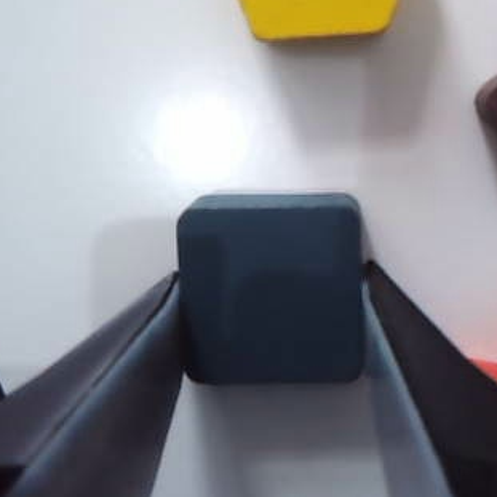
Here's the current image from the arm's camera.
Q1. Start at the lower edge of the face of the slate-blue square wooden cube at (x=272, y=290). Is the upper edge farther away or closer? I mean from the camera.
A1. Closer

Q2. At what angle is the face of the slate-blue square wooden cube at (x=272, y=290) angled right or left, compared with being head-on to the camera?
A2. 7° left

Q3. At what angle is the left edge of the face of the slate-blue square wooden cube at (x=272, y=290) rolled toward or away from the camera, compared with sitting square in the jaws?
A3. 5° away from the camera

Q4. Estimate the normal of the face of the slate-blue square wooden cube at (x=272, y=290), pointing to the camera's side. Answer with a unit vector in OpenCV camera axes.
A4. x=-0.14, y=0.25, z=-0.96

